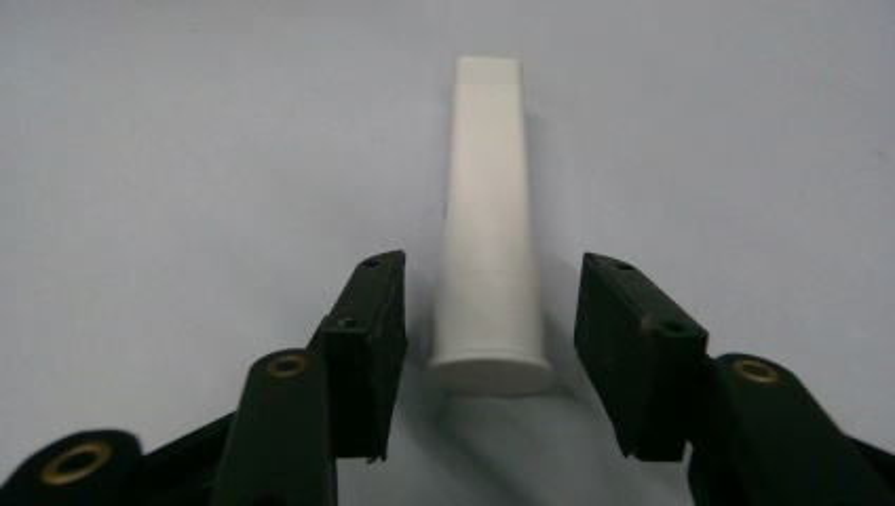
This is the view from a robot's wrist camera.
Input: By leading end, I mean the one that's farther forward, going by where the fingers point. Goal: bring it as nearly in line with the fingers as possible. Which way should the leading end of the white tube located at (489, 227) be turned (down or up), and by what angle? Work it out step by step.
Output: Ends: upper (491, 56); lower (486, 392)
Axis, lower to upper (right, down, forward): x=0.06, y=-0.86, z=0.51
Fingers: x=-0.01, y=-0.31, z=0.95
Result: Turn it down by 41°.
